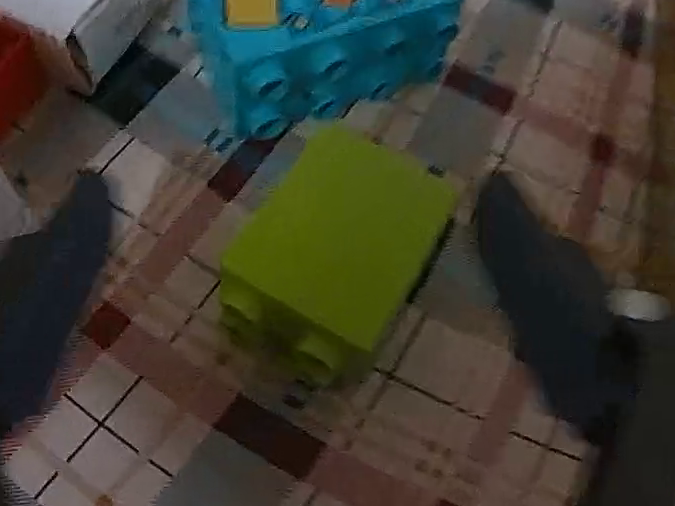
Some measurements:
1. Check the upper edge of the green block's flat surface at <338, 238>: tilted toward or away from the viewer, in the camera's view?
Away from the viewer.
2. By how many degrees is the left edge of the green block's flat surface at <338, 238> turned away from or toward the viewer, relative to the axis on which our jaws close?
4° toward the viewer.
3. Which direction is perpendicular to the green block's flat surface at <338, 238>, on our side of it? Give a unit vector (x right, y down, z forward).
x=0.14, y=-0.37, z=-0.92
